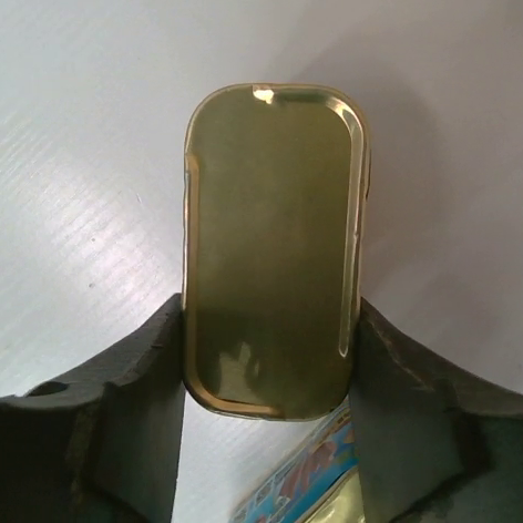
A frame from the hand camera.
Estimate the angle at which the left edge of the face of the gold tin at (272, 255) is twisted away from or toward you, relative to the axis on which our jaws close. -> 2 degrees away
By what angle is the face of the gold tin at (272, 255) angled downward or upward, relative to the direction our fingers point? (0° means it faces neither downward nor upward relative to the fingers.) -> 45 degrees up
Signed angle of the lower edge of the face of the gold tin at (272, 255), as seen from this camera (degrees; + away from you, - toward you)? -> 6
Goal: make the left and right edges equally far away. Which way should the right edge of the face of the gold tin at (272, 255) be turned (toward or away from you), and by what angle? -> Turn it 2 degrees away from me
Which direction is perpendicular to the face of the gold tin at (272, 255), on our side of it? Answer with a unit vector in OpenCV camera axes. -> (-0.06, 0.11, -0.99)
